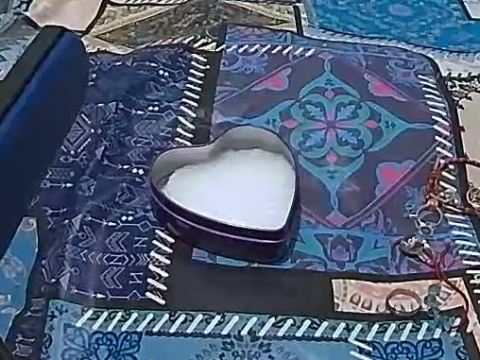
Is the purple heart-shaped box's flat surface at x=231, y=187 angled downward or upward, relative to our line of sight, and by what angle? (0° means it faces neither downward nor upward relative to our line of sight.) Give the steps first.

Normal (right, down, forward): [-0.05, -0.68, -0.73]
Result: Up by 42 deg

